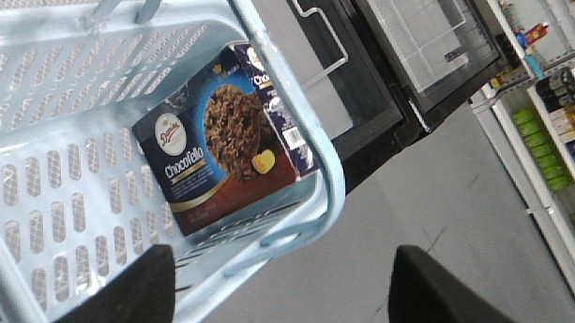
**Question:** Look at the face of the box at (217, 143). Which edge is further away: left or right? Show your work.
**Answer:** Normal (right, down, forward): x=-0.52, y=0.19, z=-0.83
Result: The left edge.

